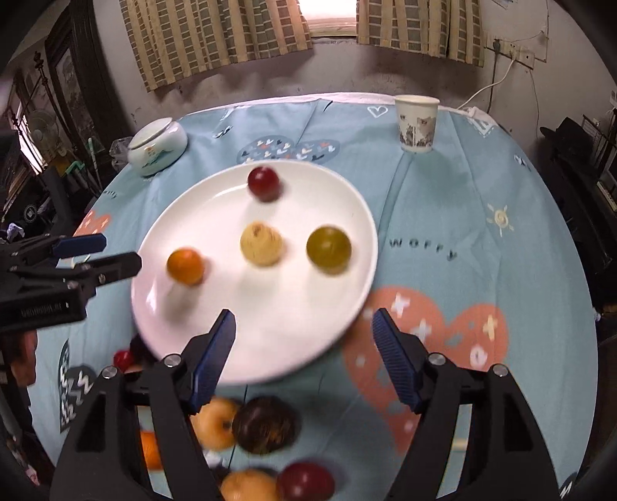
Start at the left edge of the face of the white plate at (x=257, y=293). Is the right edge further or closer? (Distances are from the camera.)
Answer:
Closer
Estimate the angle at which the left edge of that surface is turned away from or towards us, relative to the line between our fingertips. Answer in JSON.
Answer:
{"direction": "away", "degrees": 9}
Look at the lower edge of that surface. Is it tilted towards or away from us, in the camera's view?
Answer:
Towards
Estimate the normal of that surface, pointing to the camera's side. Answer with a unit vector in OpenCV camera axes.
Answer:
(-0.14, -0.57, -0.81)
